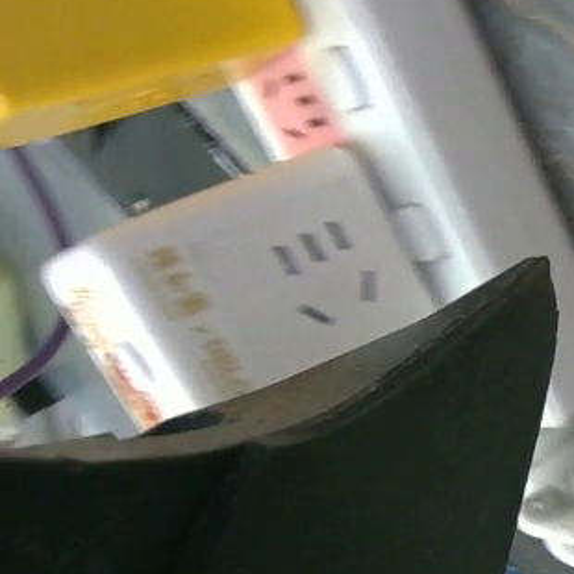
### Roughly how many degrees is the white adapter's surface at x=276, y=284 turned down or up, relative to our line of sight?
6 deg up

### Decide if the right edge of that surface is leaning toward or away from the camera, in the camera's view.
away from the camera

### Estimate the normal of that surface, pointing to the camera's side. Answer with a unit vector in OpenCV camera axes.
[0.32, -0.09, -0.94]

